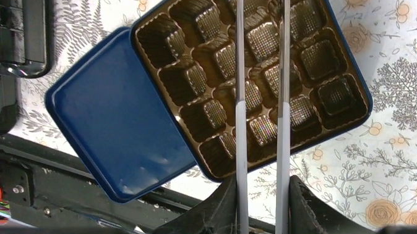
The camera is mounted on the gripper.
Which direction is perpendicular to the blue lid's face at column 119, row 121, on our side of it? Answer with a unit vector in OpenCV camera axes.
(-0.40, 0.20, -0.89)
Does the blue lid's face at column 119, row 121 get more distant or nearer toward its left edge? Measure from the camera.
more distant
